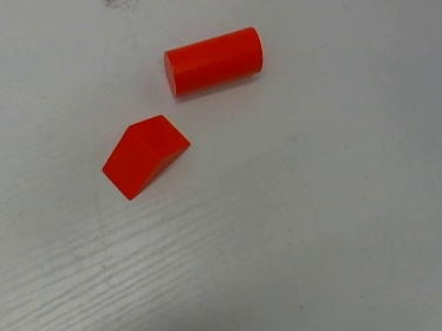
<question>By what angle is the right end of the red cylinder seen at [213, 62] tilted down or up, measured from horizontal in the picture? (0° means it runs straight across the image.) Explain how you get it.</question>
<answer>Ends: right [261, 47]; left [167, 75]
Result: up by 16 degrees</answer>
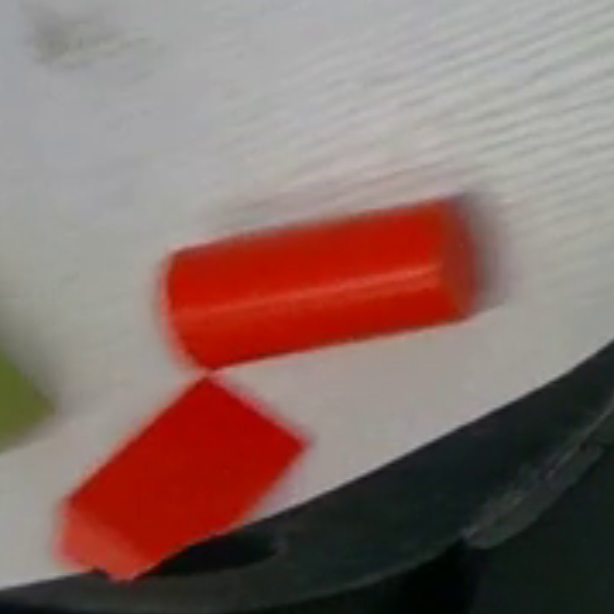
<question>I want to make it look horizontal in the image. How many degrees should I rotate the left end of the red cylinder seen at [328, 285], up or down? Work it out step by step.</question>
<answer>Ends: left [165, 317]; right [477, 255]
Result: turn it up by 11 degrees</answer>
